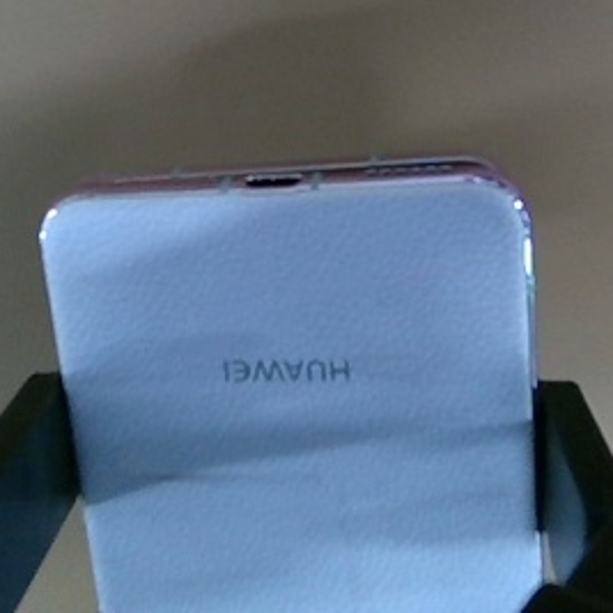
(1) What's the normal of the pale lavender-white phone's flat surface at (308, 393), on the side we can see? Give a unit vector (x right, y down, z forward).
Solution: x=-0.12, y=0.42, z=-0.90
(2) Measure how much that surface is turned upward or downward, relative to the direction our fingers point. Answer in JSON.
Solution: {"direction": "down", "degrees": 5}
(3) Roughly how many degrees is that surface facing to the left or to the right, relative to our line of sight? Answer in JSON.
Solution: {"direction": "left", "degrees": 8}
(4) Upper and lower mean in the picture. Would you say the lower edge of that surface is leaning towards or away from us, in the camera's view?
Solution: away
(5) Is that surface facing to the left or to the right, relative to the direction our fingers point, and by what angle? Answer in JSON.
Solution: {"direction": "left", "degrees": 4}
